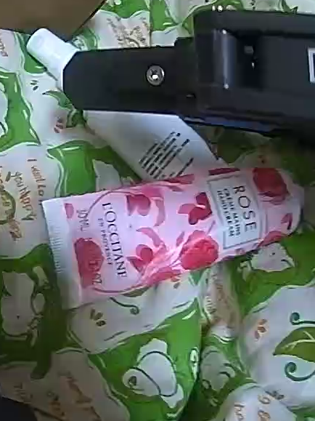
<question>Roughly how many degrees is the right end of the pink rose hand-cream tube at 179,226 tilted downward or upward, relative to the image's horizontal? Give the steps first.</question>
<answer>Ends: right 300,187; left 54,262
Result: Up by 17°.</answer>
